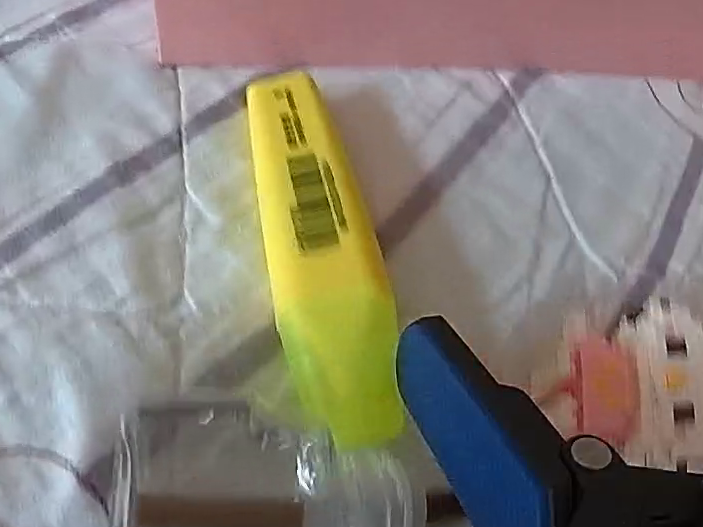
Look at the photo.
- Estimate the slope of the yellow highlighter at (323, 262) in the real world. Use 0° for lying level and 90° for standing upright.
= 1°
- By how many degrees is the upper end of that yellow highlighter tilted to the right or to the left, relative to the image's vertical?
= left by 13°
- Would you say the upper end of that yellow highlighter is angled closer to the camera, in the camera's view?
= no
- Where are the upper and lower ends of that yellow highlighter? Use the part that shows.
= (274, 76) and (361, 449)
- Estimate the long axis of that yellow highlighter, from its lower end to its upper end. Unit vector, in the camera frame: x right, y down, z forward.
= (-0.23, -0.85, 0.47)
